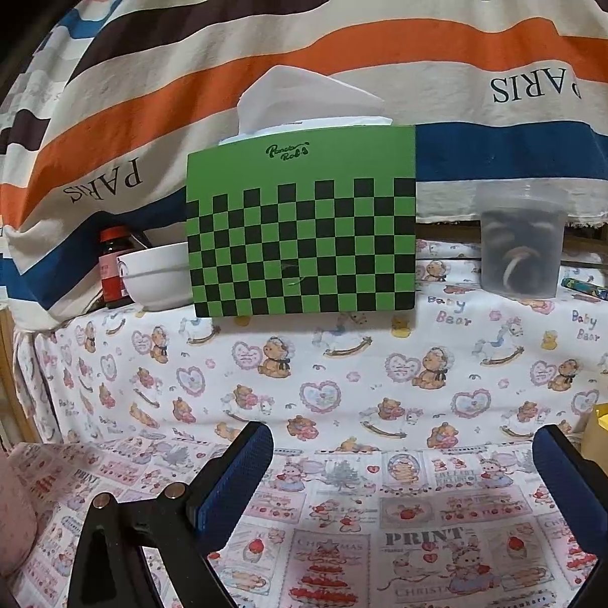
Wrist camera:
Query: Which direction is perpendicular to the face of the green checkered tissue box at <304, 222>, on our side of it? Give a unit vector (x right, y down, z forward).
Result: (-0.22, 0.25, -0.94)
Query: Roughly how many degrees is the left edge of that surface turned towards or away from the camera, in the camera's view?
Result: 13° away
